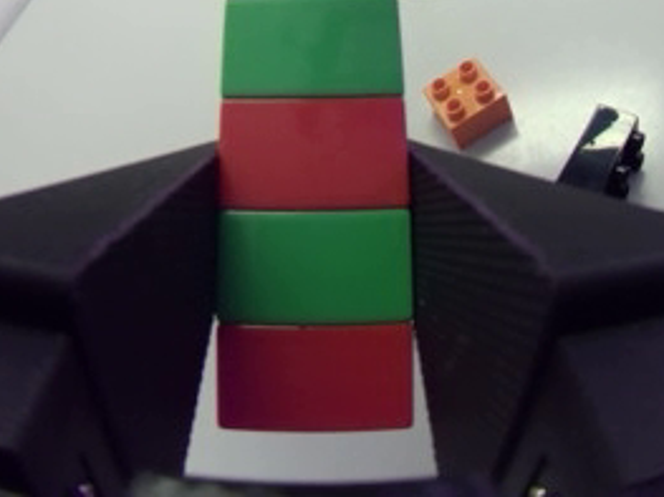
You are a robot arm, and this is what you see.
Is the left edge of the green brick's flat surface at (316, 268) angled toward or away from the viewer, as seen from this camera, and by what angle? 0°.
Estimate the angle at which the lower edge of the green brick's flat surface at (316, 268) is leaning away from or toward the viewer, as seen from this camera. 7° away.
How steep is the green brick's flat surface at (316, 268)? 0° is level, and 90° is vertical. 39°.
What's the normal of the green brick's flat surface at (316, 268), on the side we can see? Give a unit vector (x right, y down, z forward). (0.03, 0.09, -1.00)
